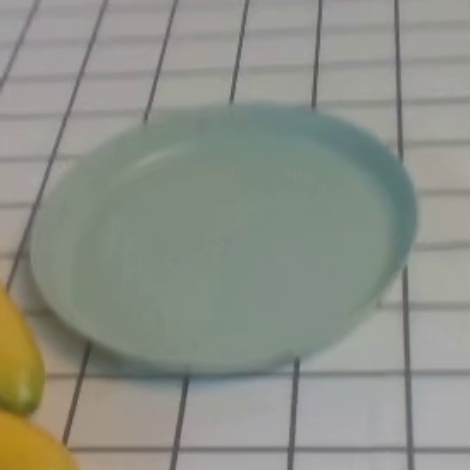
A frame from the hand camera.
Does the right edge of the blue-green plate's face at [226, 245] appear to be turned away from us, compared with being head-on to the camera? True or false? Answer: False.
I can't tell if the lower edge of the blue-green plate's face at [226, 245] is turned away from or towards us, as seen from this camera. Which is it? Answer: Towards.
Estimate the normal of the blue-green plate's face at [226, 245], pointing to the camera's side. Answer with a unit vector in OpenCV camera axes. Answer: x=-0.14, y=-0.72, z=-0.68
